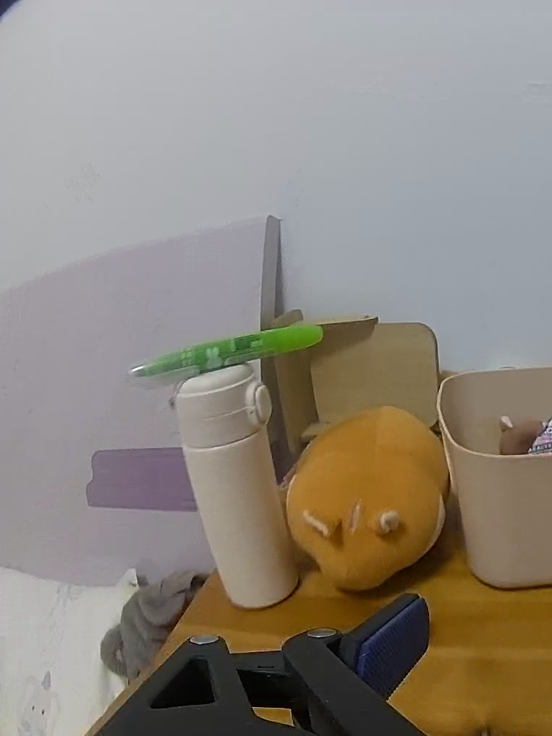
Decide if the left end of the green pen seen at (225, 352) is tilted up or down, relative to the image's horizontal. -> down
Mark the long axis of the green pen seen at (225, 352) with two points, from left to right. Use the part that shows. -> (130, 376) and (323, 333)
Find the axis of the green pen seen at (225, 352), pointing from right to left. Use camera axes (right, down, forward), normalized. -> x=-0.97, y=0.18, z=-0.17
